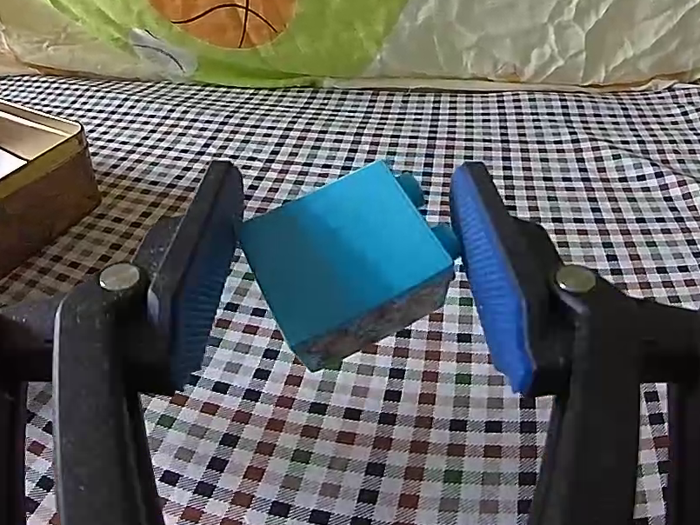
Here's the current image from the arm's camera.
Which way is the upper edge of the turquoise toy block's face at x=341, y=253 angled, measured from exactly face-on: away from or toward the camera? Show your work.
Normal (right, down, forward): (0.00, -0.39, -0.92)
Result: away
